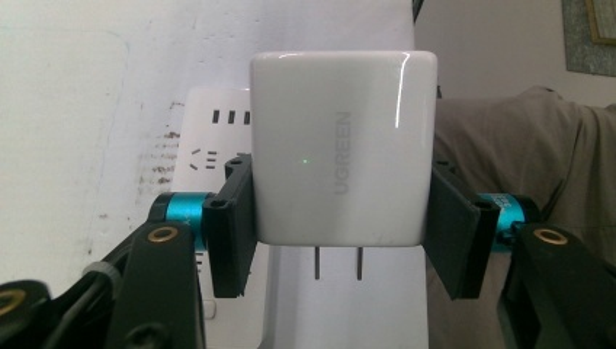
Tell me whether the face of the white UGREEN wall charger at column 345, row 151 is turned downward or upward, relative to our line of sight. Down
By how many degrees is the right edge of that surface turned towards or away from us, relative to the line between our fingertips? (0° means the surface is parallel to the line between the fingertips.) Towards by 3°
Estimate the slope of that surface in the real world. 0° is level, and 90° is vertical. 28°
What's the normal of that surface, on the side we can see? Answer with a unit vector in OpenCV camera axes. [-0.05, 0.21, -0.98]
